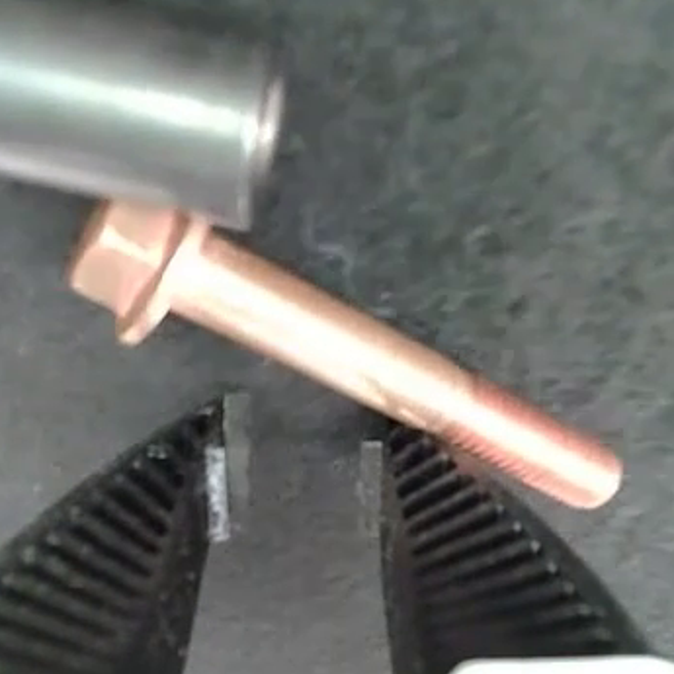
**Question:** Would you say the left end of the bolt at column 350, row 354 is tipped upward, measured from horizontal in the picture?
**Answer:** yes

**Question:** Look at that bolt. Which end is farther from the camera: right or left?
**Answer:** the right end

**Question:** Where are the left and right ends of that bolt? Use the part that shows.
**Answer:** column 88, row 224 and column 618, row 488

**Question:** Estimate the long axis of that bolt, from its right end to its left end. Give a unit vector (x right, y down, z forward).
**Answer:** x=-0.86, y=-0.43, z=-0.28

